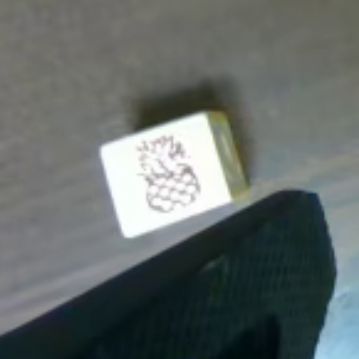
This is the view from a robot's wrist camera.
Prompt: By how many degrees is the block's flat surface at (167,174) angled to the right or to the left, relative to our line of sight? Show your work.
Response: Normal (right, down, forward): x=-0.25, y=0.05, z=-0.97
Result: 15 deg left

